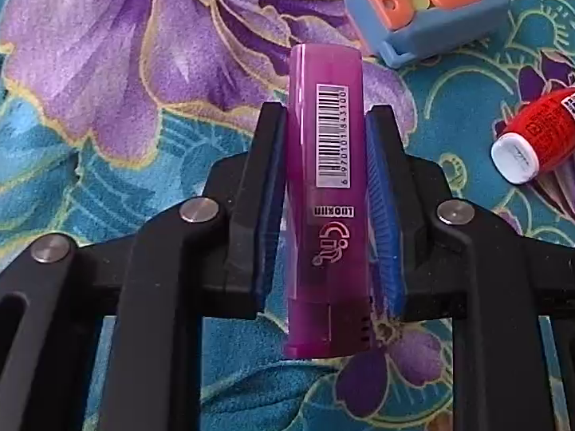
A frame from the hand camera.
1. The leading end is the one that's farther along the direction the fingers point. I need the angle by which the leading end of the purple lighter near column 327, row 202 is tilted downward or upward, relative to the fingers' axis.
44 degrees upward.
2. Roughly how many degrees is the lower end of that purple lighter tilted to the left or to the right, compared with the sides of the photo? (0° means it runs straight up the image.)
1 degree to the right.
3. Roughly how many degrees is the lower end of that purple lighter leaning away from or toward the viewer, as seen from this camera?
6 degrees toward the viewer.
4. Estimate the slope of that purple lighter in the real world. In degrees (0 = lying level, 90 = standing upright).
6 degrees.
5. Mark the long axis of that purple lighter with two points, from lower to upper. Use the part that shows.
column 329, row 358 and column 324, row 45
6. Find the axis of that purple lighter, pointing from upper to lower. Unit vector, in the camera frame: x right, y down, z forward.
x=-0.01, y=1.00, z=-0.07
